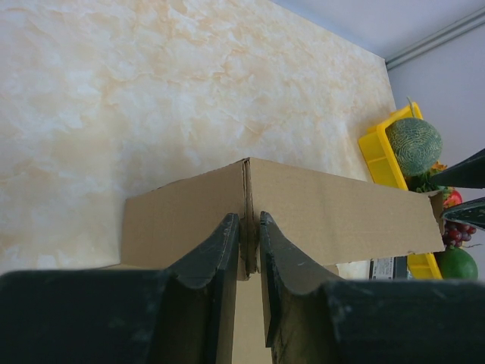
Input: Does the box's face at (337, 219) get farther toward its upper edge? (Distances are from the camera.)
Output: Yes.
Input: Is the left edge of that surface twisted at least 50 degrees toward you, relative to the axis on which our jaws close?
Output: No.
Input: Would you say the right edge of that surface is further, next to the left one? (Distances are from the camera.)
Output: Yes.
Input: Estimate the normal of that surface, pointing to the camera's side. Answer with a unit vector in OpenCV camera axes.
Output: [0.62, -0.27, -0.74]
